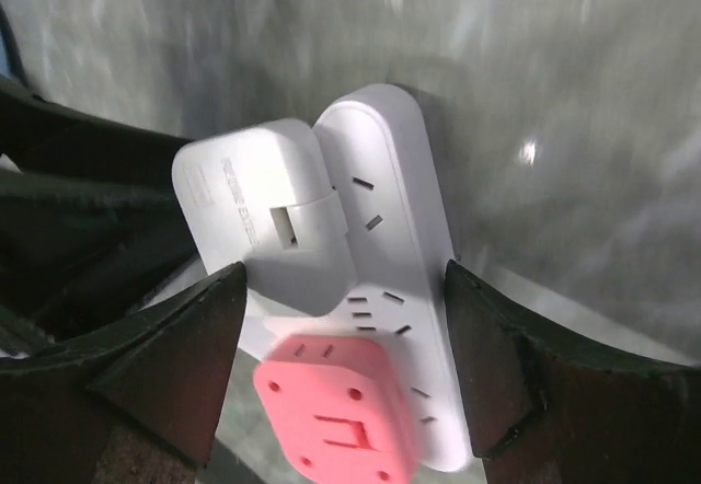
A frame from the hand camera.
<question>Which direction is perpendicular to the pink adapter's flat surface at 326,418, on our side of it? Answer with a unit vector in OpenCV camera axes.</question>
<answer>[-0.37, 0.45, -0.81]</answer>
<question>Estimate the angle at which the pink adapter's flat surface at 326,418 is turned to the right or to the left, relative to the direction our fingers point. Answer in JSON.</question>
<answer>{"direction": "left", "degrees": 22}</answer>
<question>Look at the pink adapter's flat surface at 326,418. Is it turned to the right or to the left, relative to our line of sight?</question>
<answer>left</answer>
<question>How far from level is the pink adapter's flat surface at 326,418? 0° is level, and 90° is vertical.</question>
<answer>14 degrees</answer>
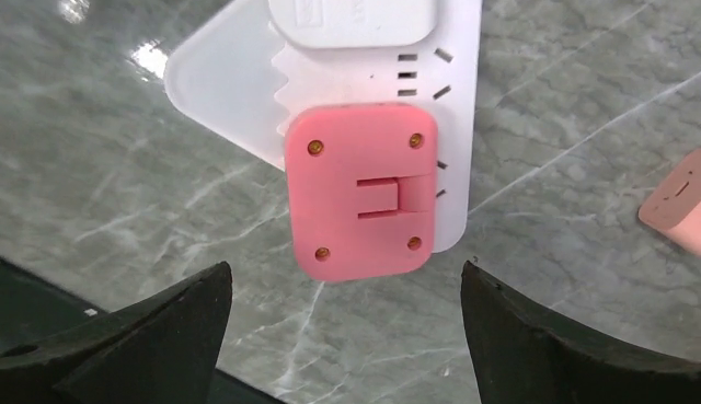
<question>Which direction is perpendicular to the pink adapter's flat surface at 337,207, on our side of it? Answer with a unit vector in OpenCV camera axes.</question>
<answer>[0.15, 0.31, -0.94]</answer>
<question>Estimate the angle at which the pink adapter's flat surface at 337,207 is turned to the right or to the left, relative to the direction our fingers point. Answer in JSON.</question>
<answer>{"direction": "right", "degrees": 12}</answer>
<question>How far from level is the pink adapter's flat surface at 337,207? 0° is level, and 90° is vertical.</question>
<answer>9 degrees</answer>
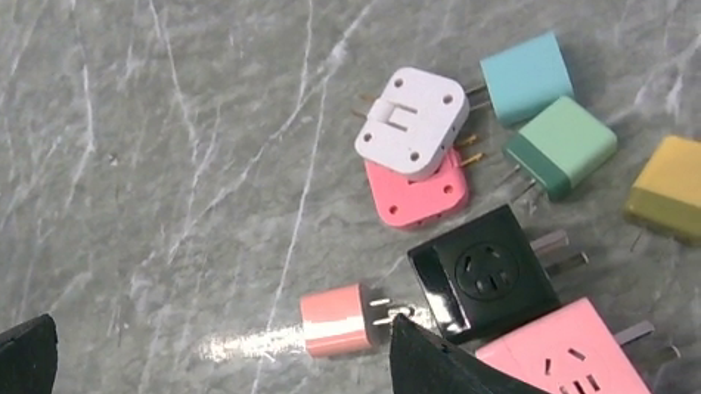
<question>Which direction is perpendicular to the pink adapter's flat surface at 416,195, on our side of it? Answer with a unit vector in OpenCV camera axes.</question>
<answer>[-0.38, -0.26, -0.89]</answer>
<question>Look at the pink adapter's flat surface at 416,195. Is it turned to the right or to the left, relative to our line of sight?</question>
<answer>left</answer>
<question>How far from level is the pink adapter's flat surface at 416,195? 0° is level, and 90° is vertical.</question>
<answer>1 degree</answer>
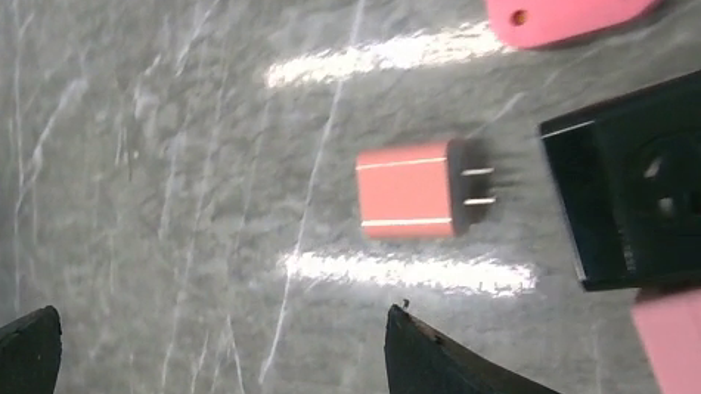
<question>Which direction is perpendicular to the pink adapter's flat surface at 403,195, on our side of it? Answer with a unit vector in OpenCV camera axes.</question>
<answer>[-0.49, 0.13, -0.86]</answer>
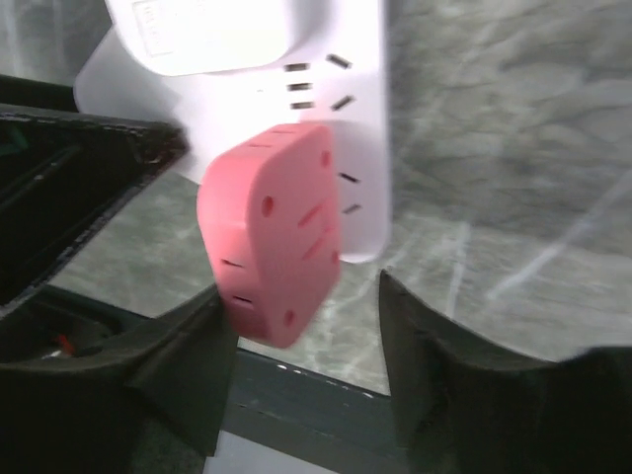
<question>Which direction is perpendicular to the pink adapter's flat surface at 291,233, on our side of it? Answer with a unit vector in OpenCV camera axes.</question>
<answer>[0.88, 0.16, -0.45]</answer>
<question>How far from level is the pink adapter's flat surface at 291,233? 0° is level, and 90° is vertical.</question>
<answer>82 degrees</answer>
